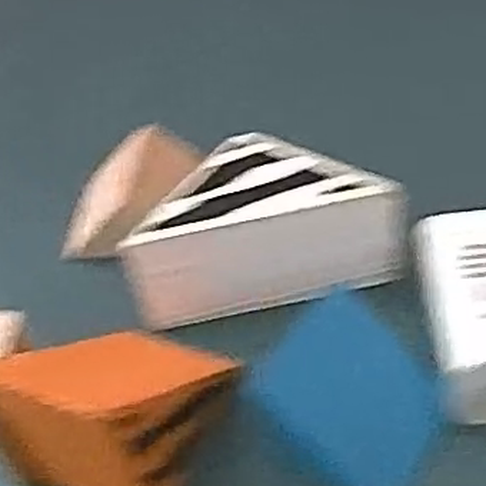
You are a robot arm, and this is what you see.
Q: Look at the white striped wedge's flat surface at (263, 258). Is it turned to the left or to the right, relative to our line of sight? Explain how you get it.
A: Normal (right, down, forward): [0.17, 0.65, -0.74]
Result: Right.
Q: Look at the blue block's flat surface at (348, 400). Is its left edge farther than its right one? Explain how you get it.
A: Normal (right, down, forward): [0.44, -0.24, -0.87]
Result: Nope.
